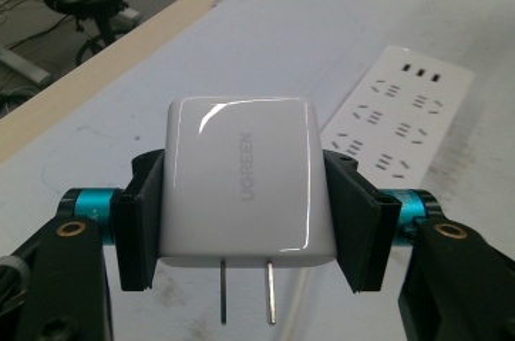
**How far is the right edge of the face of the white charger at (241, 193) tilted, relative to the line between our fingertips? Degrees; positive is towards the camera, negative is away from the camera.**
3

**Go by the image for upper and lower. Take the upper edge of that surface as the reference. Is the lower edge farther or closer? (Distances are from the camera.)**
Closer

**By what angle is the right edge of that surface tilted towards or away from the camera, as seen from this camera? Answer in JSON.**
{"direction": "away", "degrees": 2}

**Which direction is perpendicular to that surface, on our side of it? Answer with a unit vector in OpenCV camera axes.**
[0.08, -0.35, -0.93]

